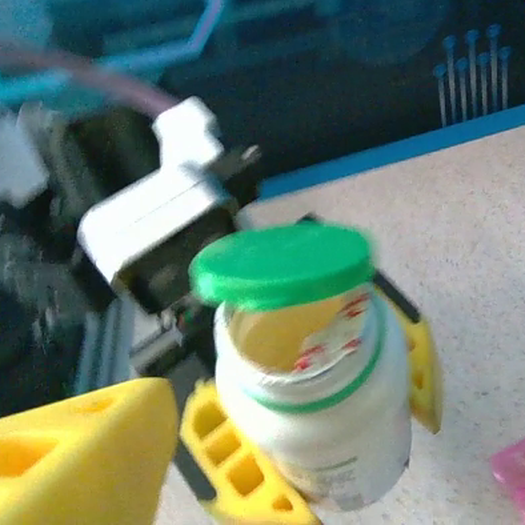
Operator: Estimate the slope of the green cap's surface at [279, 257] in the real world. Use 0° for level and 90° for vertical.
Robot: 17 degrees.
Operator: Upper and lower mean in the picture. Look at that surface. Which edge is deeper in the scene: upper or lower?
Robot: The upper edge.
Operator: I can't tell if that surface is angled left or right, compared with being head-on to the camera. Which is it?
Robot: Left.
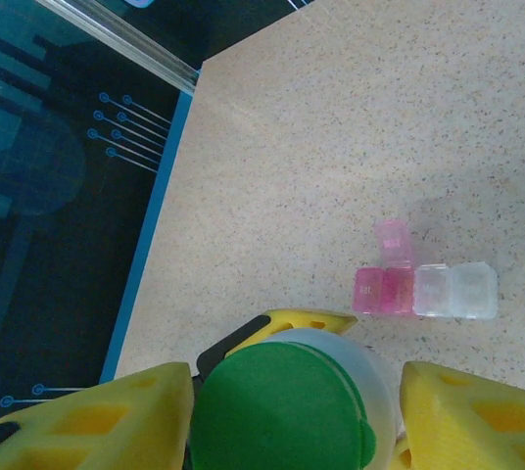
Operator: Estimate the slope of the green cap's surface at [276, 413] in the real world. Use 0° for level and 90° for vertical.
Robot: 25 degrees.
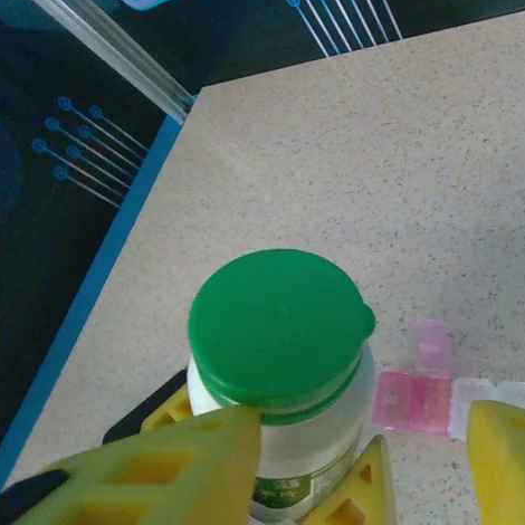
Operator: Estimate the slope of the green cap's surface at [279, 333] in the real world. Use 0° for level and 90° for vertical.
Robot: 32 degrees.
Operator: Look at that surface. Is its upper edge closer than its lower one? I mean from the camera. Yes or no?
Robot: No.
